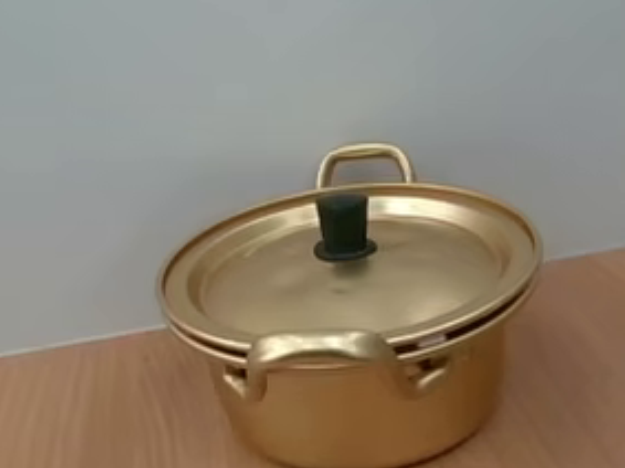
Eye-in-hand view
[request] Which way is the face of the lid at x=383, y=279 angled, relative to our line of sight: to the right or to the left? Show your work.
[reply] Normal (right, down, forward): [-0.13, -0.92, -0.37]
Result: To the left
